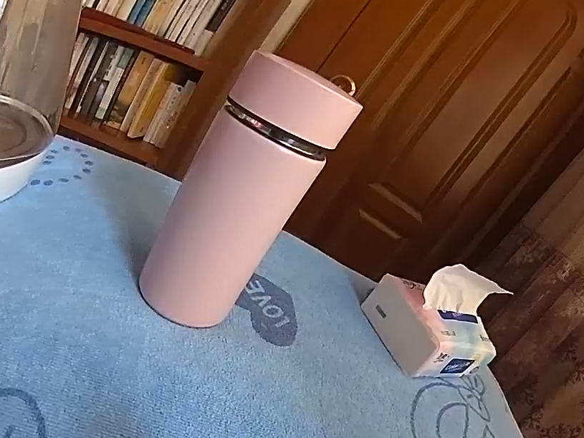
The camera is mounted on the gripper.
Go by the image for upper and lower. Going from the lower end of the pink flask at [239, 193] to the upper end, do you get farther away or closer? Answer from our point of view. closer
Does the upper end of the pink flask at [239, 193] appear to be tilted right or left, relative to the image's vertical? right
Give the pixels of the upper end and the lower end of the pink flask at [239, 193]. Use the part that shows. [315, 73] and [171, 320]
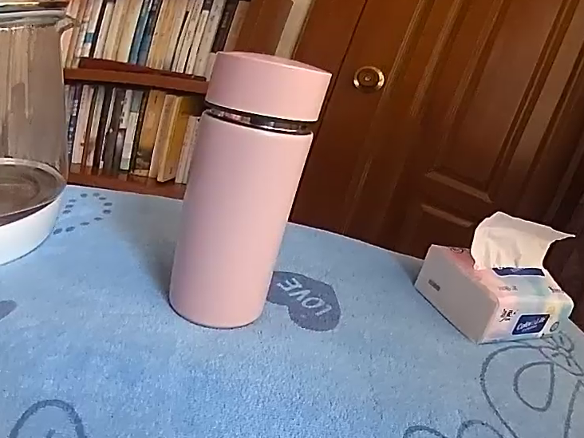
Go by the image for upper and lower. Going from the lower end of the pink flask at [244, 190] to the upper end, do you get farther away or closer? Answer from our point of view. closer
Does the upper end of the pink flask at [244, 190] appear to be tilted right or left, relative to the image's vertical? right
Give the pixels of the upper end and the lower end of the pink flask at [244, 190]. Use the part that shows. [279, 57] and [217, 327]
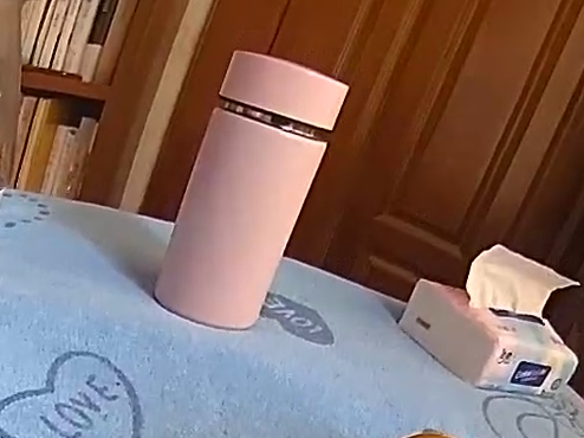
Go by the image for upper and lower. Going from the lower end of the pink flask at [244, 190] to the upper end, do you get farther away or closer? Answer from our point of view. closer
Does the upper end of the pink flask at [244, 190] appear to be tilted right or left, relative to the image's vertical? right
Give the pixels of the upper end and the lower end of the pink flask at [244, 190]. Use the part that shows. [290, 62] and [200, 322]
